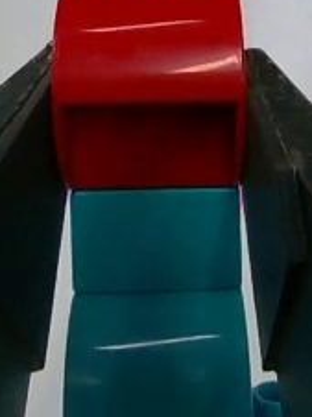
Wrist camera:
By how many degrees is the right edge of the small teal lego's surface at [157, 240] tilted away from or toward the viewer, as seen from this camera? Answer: Toward by 3°
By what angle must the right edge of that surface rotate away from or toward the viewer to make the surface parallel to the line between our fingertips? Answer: Turn it away from the viewer by 1°
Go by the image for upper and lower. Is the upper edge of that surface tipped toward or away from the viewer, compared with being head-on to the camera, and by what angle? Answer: Toward by 16°
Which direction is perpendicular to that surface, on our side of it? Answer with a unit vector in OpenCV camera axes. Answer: (-0.06, 0.24, -0.97)
